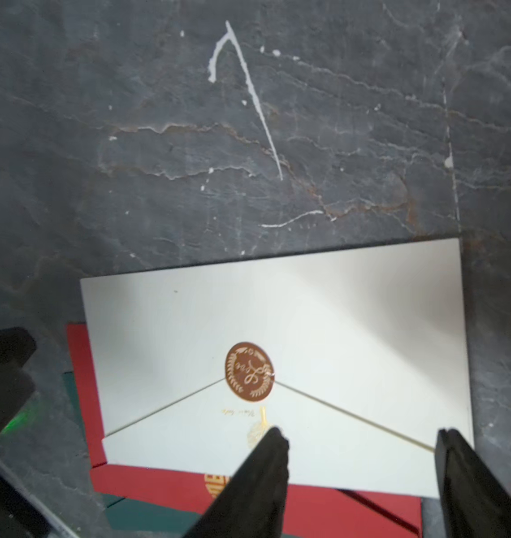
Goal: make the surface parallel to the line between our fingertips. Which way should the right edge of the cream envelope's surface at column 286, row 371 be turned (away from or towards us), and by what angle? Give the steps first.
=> Normal (right, down, forward): (-0.54, 0.16, -0.83)
Line between the fingertips: (0.94, 0.01, -0.35)
Result: turn it away from us by 12°
